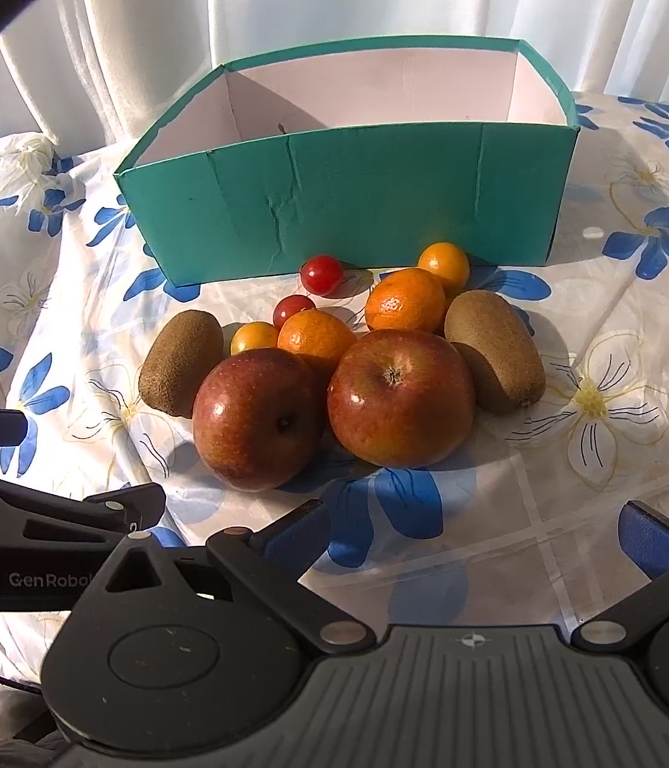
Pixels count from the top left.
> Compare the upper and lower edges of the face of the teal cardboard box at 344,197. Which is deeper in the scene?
the lower edge
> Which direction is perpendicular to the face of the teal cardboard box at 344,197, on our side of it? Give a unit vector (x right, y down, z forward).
[-0.07, 0.86, -0.50]
